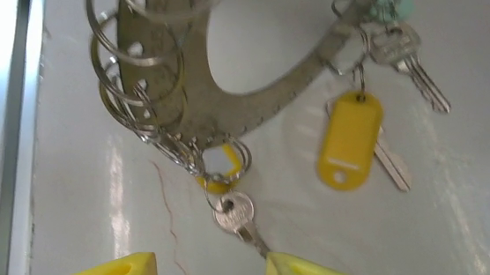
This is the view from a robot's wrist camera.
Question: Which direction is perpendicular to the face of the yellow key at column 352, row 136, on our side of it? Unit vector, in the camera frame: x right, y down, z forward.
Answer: (-0.08, -0.36, -0.93)

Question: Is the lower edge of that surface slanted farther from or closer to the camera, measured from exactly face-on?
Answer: closer

